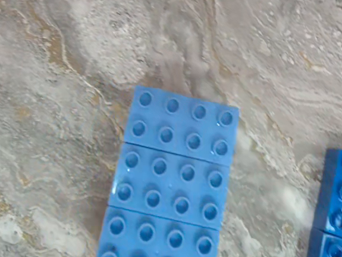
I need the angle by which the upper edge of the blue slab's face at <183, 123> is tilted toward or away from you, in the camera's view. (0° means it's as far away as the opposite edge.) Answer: 3° away
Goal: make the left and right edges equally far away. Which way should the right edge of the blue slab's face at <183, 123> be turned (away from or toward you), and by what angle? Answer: turn it 4° toward me
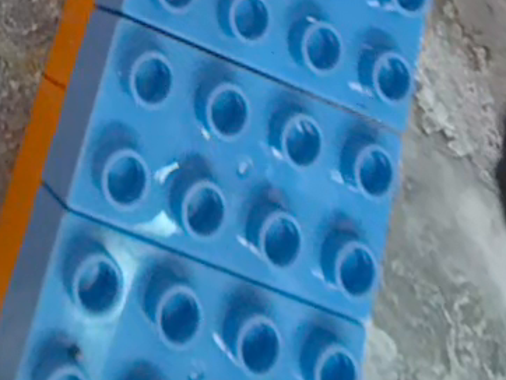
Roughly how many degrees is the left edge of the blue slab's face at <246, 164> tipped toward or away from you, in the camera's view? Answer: 26° toward
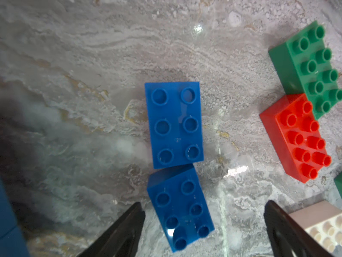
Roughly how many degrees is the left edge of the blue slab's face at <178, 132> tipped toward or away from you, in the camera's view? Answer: 5° toward
